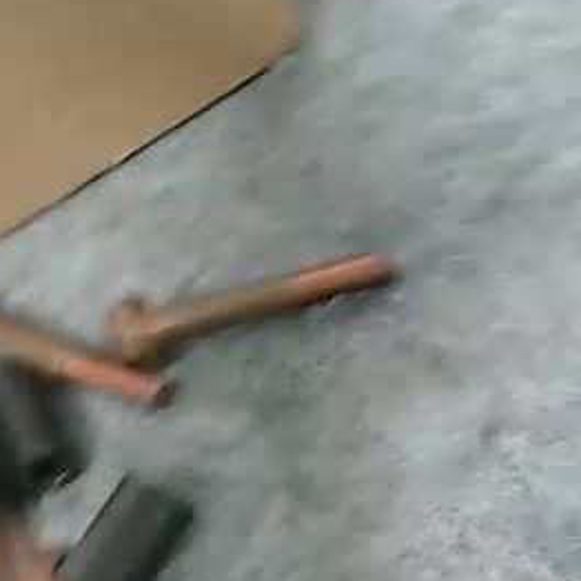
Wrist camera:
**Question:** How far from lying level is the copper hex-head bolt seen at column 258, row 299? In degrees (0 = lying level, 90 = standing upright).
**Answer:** 4 deg

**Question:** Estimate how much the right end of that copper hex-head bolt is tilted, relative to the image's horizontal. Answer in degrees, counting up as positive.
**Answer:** 16

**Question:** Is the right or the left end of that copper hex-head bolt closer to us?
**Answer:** the right end

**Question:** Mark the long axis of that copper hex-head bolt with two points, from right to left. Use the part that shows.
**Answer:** column 394, row 261 and column 110, row 341

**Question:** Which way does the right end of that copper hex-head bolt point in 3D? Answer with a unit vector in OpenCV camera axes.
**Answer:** (0.93, -0.31, -0.21)

